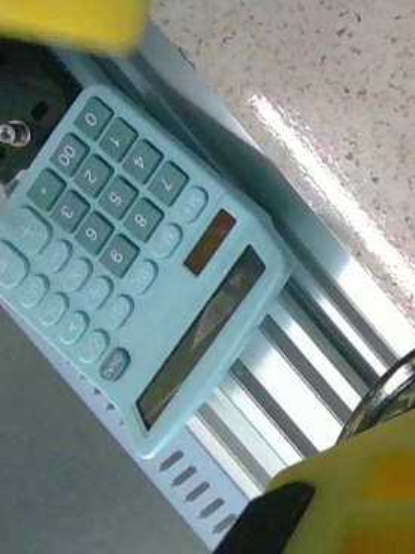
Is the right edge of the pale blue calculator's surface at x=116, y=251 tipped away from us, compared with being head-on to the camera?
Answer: no
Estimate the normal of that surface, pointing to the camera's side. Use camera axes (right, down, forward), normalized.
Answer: [-0.57, 0.11, -0.82]
